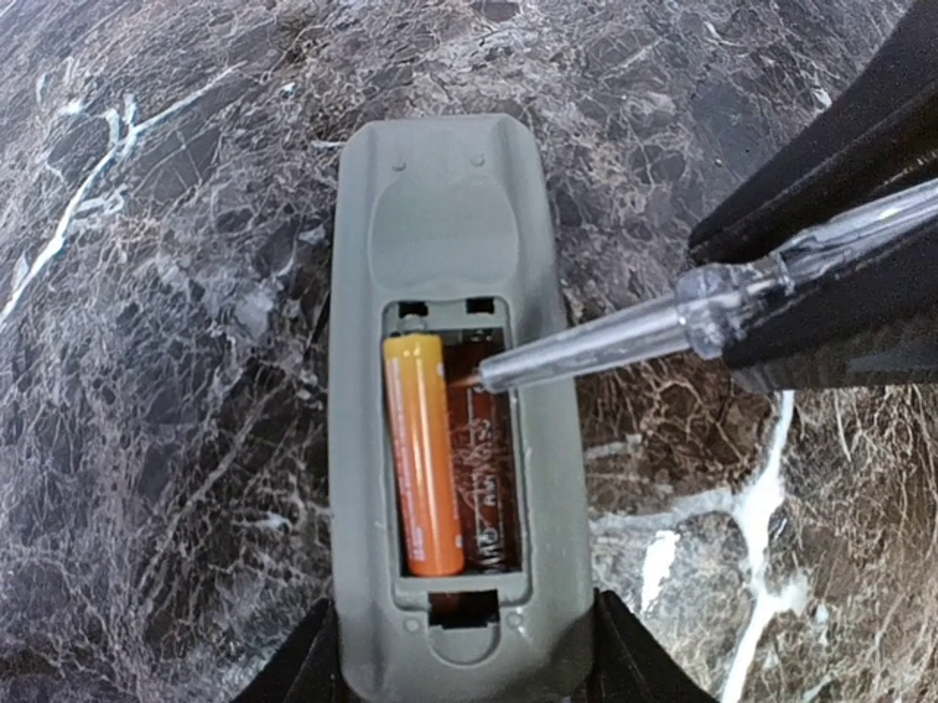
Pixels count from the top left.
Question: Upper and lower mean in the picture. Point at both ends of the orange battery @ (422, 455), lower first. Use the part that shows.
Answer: (438, 576) and (409, 334)

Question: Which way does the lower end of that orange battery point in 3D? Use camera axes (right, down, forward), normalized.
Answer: (0.13, 0.97, -0.22)

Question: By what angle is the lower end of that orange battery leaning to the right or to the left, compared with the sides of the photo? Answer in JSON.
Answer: {"direction": "right", "degrees": 7}

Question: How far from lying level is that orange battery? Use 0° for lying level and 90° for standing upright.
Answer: 4 degrees

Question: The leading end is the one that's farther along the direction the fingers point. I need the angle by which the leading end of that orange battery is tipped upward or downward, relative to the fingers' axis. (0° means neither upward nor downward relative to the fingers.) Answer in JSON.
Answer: {"direction": "up", "degrees": 53}

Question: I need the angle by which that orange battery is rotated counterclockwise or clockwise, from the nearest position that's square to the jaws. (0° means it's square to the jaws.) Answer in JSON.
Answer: {"direction": "CCW", "degrees": 8}

